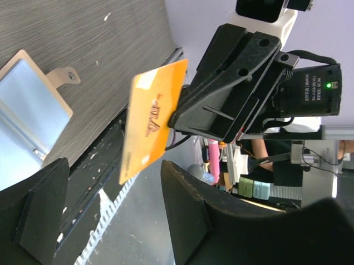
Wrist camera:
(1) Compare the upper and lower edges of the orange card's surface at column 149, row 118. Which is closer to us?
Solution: Upper
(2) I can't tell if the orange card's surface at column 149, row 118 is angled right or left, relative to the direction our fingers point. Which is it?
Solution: Right
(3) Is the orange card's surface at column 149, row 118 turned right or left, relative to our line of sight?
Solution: Right
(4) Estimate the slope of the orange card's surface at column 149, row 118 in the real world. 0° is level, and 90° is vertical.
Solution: 27 deg
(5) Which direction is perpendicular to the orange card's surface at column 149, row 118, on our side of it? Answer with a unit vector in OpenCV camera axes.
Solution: [0.81, 0.45, -0.37]
